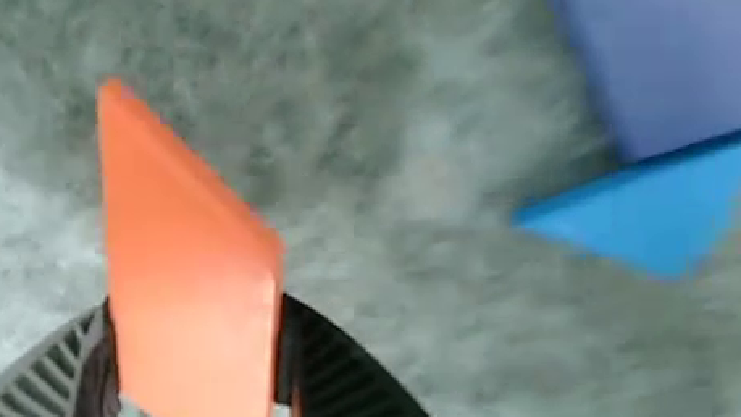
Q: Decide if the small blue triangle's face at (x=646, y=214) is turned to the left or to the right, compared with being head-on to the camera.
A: right
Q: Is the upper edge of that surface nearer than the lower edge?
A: yes
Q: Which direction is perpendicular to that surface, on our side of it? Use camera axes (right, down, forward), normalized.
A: (0.23, 0.42, -0.88)
